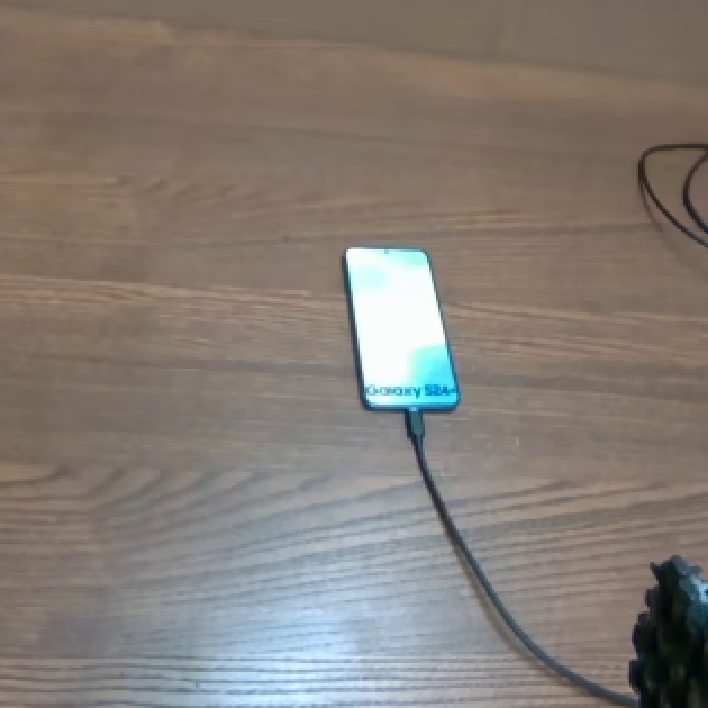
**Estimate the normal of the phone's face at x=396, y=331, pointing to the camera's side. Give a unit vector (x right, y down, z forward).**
(0.19, -0.57, -0.80)

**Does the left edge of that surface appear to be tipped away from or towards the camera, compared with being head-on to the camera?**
Towards.

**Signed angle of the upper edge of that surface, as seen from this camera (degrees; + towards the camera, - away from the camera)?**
-37

